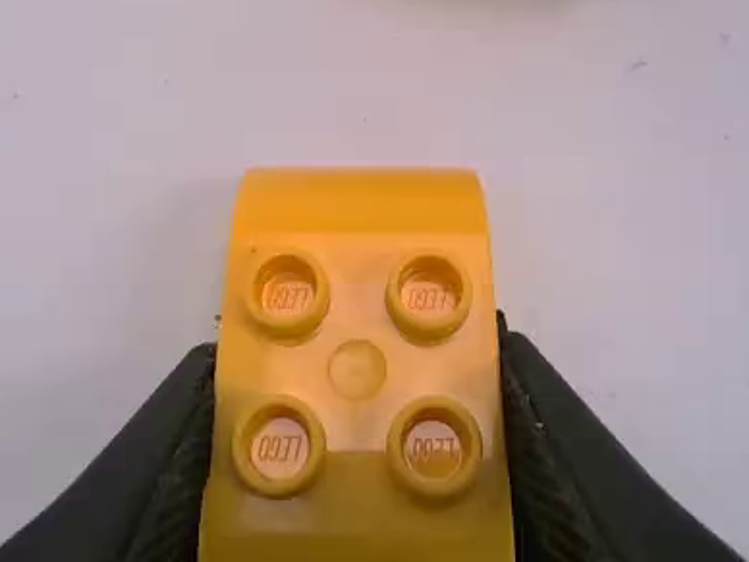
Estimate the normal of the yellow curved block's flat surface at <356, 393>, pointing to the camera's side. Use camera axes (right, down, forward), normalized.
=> x=-0.03, y=-0.22, z=-0.98
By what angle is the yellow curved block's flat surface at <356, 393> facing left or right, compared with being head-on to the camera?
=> 3° left
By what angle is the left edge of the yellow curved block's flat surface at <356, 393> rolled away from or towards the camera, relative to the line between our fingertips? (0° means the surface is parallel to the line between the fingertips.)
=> 3° away
